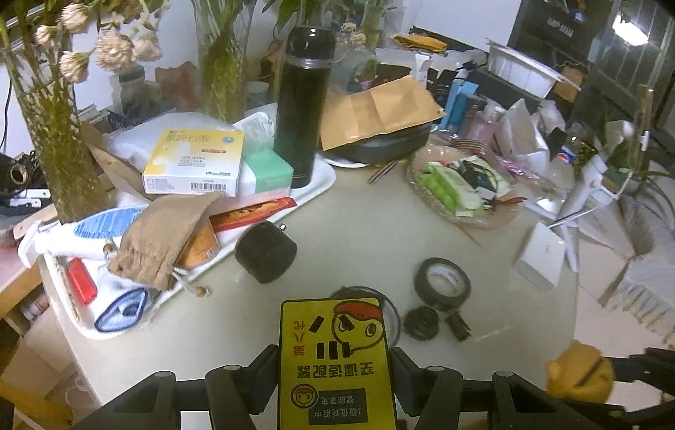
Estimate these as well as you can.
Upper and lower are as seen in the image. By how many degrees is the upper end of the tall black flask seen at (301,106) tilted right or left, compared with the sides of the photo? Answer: 4 degrees right
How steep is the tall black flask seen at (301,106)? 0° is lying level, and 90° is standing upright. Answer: 87 degrees
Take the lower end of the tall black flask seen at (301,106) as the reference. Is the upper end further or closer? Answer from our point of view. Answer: Closer
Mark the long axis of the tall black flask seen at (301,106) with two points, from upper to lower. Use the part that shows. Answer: (309,25) and (296,188)
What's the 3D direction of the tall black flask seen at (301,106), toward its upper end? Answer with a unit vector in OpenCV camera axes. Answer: (0.12, -0.78, -0.61)
